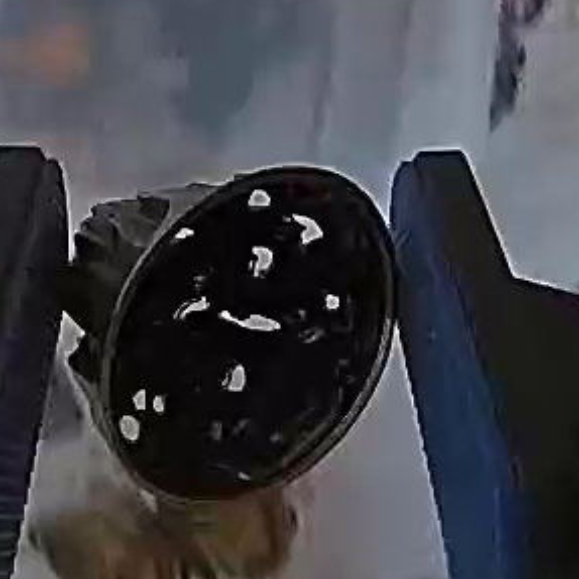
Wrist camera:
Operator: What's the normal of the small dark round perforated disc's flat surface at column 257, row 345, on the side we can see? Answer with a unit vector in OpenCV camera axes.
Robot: (0.39, 0.30, -0.87)
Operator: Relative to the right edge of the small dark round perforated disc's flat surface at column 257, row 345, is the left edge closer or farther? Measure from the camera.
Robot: Closer
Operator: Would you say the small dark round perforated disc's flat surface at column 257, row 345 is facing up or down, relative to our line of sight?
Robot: Down
